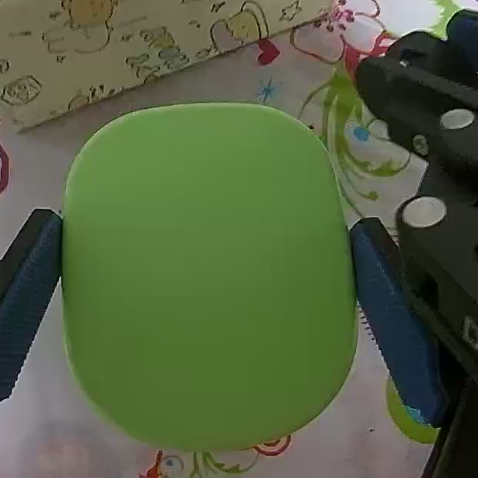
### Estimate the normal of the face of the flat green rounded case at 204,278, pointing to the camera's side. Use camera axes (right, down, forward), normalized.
x=0.06, y=-0.18, z=-0.98

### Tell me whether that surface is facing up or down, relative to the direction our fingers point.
Up

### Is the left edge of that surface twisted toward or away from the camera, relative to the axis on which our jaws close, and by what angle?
Away by 2°

